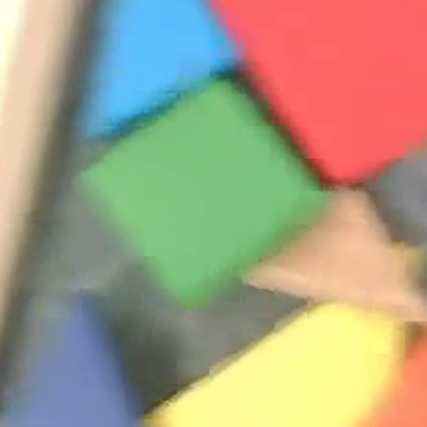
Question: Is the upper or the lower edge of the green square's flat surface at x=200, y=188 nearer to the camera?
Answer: the lower edge

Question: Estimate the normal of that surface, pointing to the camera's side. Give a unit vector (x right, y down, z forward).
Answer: x=-0.07, y=-0.12, z=-0.99

